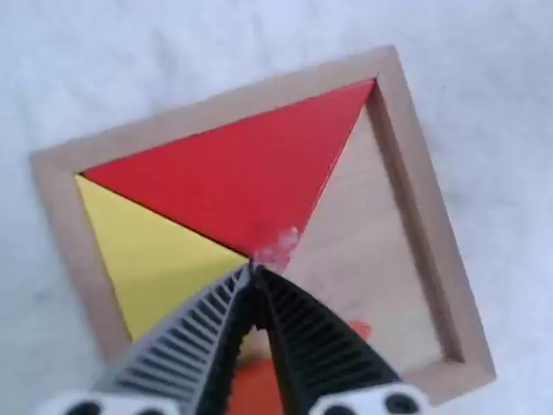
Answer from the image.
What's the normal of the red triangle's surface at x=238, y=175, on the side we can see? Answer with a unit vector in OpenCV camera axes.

x=0.10, y=0.03, z=-0.99

